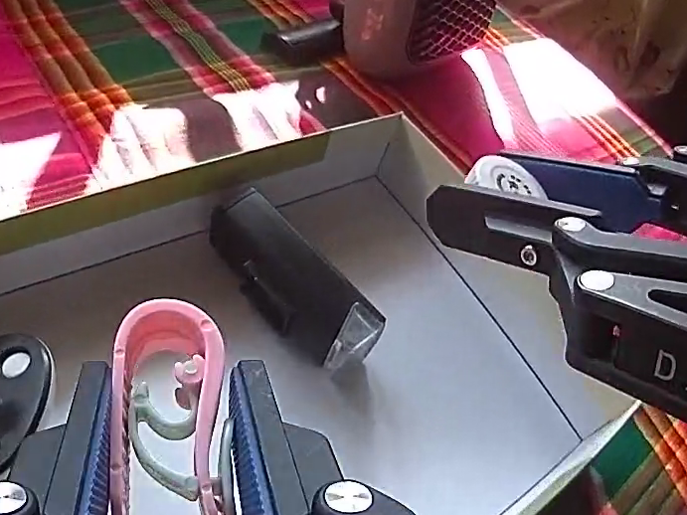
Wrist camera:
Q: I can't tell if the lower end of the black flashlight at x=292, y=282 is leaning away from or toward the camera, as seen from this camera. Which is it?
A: Toward.
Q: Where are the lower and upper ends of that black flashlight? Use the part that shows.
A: x=360, y=362 and x=222, y=202
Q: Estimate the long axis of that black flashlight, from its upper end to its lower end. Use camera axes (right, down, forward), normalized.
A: x=0.66, y=0.71, z=-0.24
